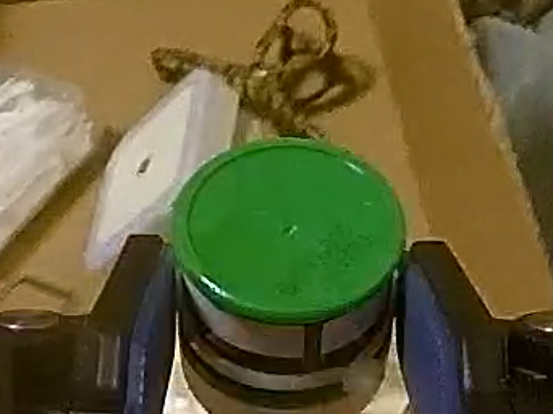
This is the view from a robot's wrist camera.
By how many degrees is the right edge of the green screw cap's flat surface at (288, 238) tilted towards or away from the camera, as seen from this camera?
0°
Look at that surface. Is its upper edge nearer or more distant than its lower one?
more distant
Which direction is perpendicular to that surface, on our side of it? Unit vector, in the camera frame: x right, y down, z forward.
(0.00, -0.64, -0.77)
